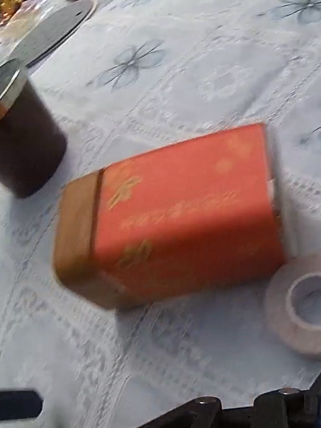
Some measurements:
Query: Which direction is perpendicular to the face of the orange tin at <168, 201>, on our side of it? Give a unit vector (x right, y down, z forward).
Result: [-0.42, -0.48, -0.77]
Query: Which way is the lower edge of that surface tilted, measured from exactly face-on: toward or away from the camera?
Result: Toward.
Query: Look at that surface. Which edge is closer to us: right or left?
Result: Right.
